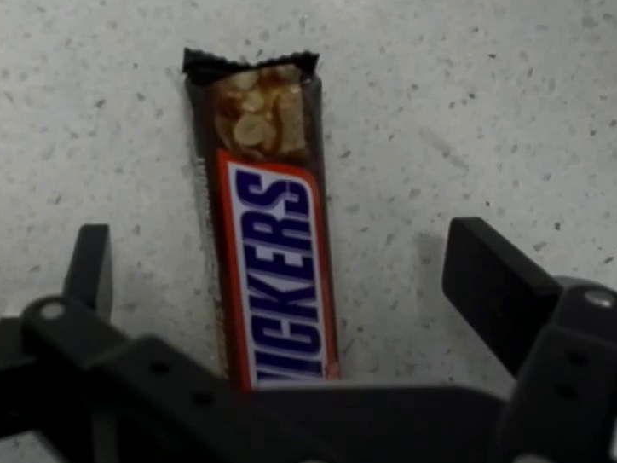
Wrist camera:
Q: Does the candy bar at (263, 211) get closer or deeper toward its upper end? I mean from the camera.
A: Closer.
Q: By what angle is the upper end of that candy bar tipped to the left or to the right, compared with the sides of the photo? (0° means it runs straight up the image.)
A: 6° left.
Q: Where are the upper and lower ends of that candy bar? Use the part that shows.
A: (246, 41) and (281, 388)
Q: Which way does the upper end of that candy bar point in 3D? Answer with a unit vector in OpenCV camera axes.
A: [-0.08, -0.97, -0.25]
